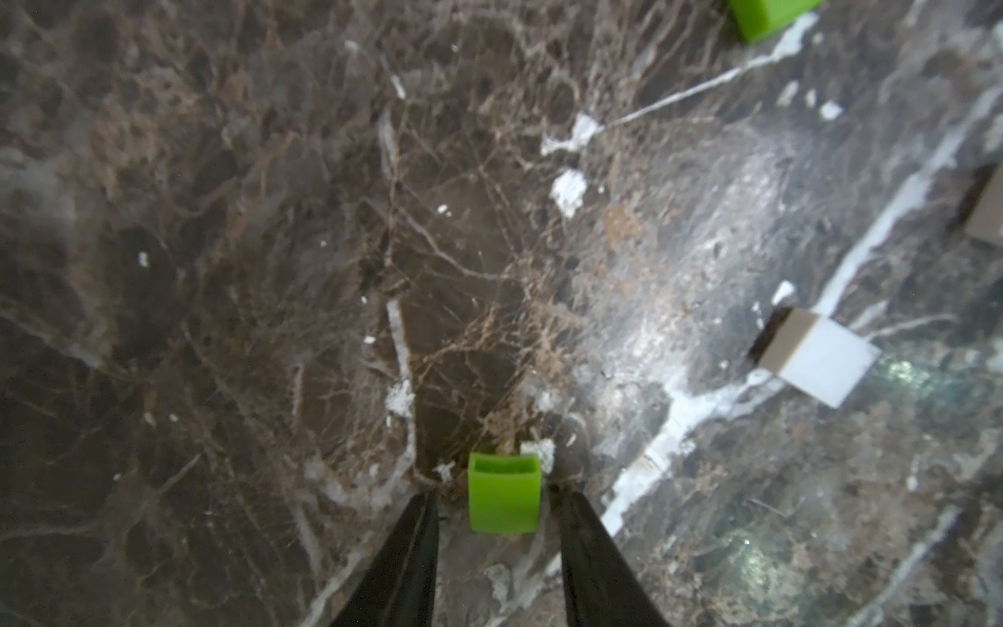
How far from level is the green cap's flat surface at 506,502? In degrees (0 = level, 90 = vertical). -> 2°.
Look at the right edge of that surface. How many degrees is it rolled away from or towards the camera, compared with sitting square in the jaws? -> 1° towards.
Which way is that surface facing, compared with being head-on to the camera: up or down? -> Down.
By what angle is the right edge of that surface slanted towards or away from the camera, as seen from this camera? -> 0°.
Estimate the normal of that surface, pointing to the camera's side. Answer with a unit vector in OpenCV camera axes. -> (-0.01, 0.21, -0.98)
